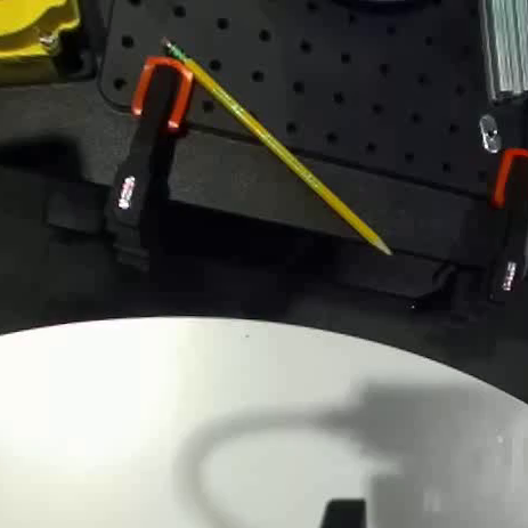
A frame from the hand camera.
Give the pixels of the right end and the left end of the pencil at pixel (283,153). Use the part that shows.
(389,255) and (163,39)
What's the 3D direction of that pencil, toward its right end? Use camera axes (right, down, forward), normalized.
x=0.74, y=0.67, z=0.03
